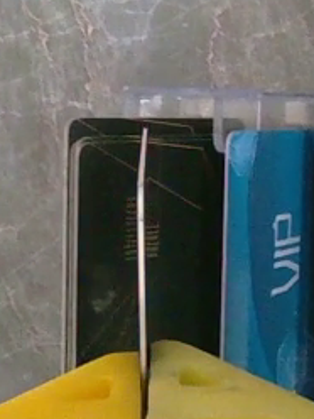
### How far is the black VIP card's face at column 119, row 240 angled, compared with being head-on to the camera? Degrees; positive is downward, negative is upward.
8

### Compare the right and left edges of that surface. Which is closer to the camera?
left

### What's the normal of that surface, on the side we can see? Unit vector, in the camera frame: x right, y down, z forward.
(0.40, 0.08, -0.91)

